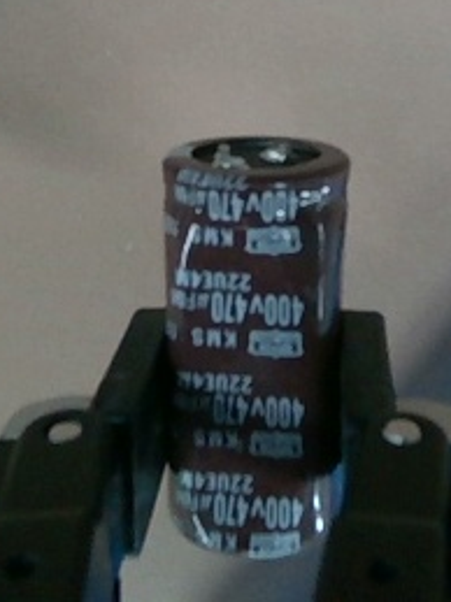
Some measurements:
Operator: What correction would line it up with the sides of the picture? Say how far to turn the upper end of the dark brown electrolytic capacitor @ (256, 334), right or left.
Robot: 0 degrees
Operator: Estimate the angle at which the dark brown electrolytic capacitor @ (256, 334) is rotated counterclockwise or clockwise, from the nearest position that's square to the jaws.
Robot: clockwise by 2 degrees
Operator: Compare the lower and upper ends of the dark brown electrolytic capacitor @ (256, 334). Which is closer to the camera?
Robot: upper
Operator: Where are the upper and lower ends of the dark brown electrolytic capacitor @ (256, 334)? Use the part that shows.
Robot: (256, 137) and (256, 556)
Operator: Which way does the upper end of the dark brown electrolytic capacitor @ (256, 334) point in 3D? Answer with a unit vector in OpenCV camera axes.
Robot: x=-0.01, y=-0.93, z=-0.38
